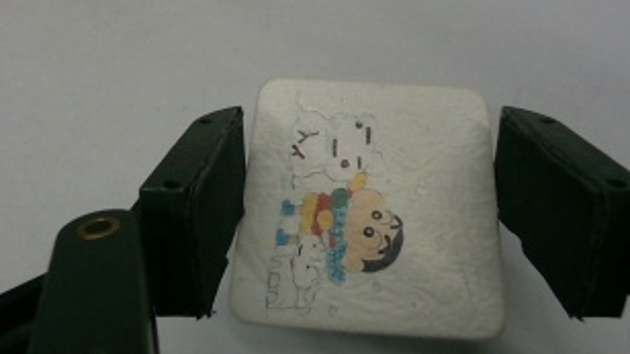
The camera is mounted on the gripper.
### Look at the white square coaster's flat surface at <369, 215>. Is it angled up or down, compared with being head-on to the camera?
up

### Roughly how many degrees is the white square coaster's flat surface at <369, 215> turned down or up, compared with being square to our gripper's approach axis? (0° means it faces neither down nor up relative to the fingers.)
43 degrees up

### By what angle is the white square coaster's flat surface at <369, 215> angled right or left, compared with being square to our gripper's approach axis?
2 degrees left

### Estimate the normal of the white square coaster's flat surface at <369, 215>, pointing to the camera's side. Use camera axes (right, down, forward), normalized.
x=-0.05, y=-0.29, z=-0.95

